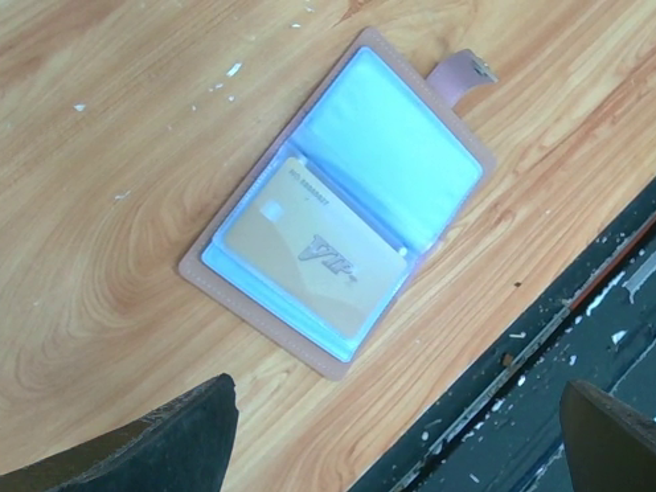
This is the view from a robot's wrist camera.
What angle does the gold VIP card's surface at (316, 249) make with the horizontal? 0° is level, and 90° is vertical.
1°

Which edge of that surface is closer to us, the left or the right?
left

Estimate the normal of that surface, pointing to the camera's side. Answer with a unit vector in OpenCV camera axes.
x=0.32, y=0.05, z=-0.95

